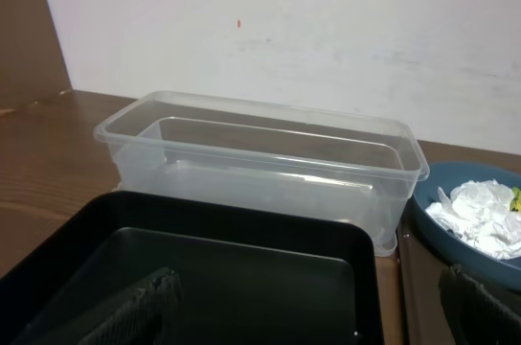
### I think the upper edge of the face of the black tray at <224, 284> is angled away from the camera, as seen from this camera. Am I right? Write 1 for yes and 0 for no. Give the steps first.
Normal (right, down, forward): (0.03, -0.84, -0.54)
Result: 1

